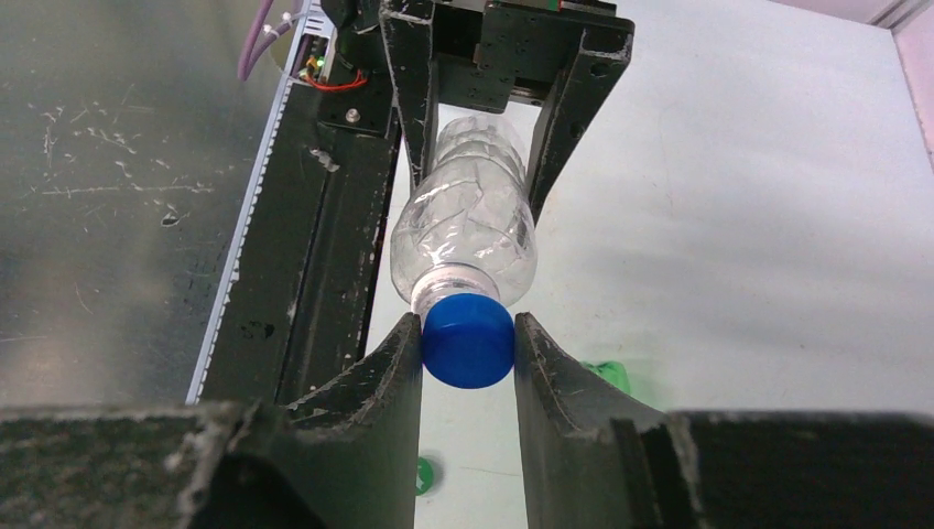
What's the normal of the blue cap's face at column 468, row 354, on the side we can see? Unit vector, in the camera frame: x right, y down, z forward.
(0.02, 0.42, -0.91)
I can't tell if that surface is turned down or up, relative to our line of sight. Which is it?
down
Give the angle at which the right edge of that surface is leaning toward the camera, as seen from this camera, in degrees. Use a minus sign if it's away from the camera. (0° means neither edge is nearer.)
-2
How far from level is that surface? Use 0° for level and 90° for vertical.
46°
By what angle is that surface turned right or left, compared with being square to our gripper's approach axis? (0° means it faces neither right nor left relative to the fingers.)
2° right
